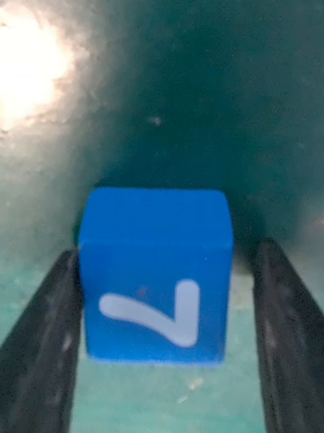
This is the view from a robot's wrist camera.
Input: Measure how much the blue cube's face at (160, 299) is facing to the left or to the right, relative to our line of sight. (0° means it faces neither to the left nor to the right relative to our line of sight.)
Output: 0 degrees
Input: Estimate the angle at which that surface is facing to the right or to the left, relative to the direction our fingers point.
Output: 1 degree left
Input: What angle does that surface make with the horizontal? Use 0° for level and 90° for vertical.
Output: 5 degrees
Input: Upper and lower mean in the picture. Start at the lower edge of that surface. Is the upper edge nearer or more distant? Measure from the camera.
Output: nearer
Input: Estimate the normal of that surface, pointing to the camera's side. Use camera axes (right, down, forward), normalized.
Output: x=0.00, y=0.58, z=-0.81
